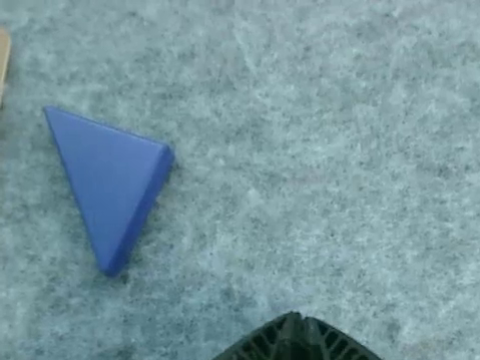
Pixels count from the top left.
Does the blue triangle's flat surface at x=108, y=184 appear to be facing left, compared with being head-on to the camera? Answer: yes
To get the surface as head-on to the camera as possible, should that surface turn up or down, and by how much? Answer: turn it 22° down
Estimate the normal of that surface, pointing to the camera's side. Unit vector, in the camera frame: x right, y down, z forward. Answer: x=-0.22, y=-0.36, z=-0.91
